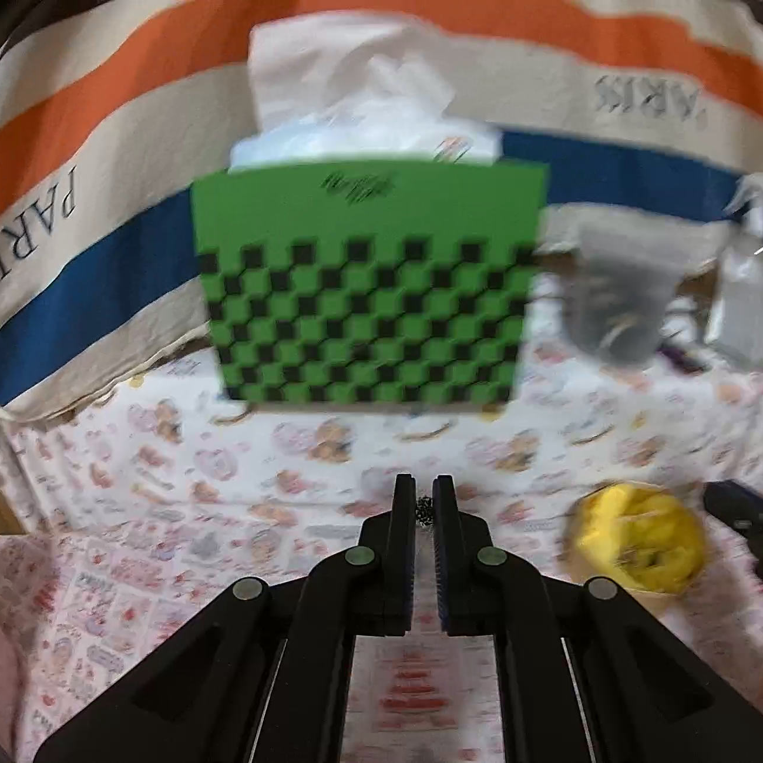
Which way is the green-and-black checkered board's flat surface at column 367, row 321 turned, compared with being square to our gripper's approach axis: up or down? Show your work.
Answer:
Normal (right, down, forward): x=-0.04, y=0.51, z=-0.86
Fingers: x=0.09, y=-0.24, z=0.97
Result: down
